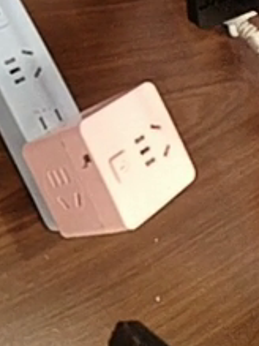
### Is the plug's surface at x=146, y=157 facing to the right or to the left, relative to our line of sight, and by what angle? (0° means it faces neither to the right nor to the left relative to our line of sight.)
42° right

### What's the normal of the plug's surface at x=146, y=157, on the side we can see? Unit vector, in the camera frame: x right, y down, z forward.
x=0.64, y=-0.15, z=-0.75

